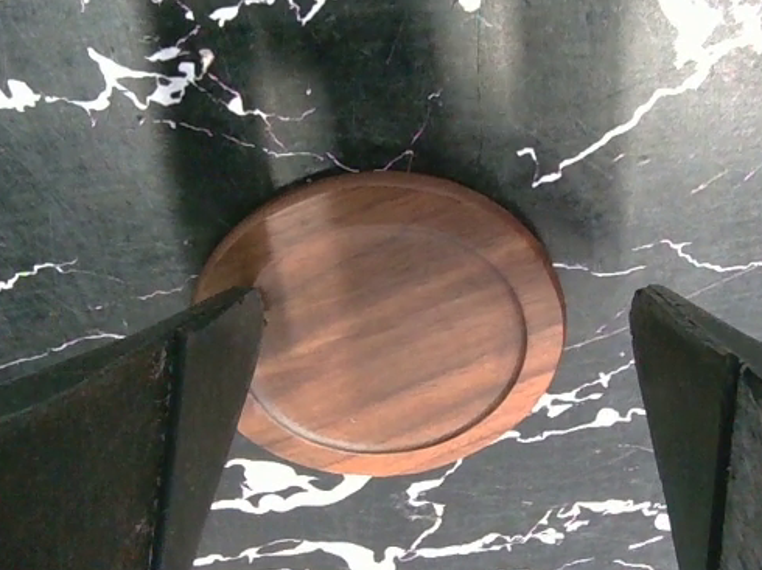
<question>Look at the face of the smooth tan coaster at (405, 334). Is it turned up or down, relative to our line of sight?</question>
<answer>Down.</answer>
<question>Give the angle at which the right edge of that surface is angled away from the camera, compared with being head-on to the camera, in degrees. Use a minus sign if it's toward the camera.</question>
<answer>-2</answer>
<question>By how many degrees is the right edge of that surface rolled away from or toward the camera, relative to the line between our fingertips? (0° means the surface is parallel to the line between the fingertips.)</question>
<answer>Away by 3 degrees.</answer>
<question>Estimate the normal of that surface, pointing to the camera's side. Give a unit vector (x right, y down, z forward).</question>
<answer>x=-0.06, y=0.50, z=-0.86</answer>
